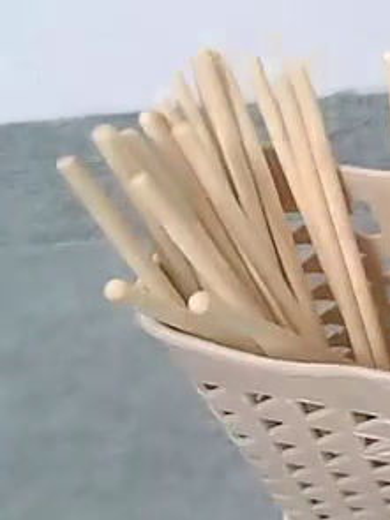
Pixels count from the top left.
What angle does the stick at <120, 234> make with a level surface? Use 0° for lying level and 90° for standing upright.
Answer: 72°
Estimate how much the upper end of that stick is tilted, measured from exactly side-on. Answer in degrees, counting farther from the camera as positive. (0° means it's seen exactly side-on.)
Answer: -25
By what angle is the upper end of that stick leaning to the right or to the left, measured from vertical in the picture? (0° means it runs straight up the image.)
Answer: left by 37°
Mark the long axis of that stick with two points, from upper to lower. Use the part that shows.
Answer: <63, 158> and <173, 304>
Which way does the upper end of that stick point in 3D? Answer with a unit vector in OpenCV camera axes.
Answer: [-0.46, -0.75, -0.48]
